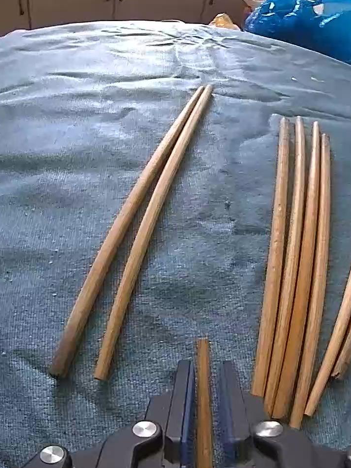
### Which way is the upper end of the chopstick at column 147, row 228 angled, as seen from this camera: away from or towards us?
away from us

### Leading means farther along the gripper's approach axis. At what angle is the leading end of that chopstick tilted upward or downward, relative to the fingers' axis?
50° upward

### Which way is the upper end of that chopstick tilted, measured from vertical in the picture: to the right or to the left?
to the right

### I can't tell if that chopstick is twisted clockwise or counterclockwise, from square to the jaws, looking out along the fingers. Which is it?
clockwise

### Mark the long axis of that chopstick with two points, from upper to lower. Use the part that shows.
column 210, row 84 and column 97, row 379

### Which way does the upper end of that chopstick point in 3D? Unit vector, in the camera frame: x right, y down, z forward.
[0.25, -0.79, 0.56]

